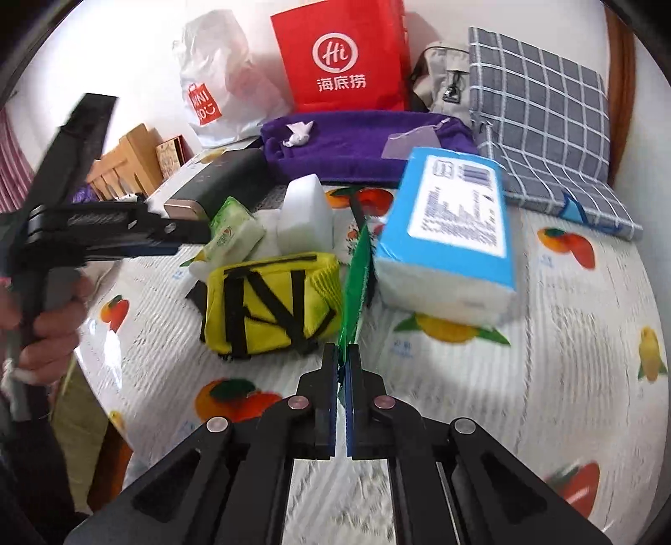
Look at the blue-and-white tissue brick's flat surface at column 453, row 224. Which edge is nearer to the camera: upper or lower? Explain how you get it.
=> Normal (right, down, forward): x=-0.18, y=-0.60, z=-0.78
Result: Lower.
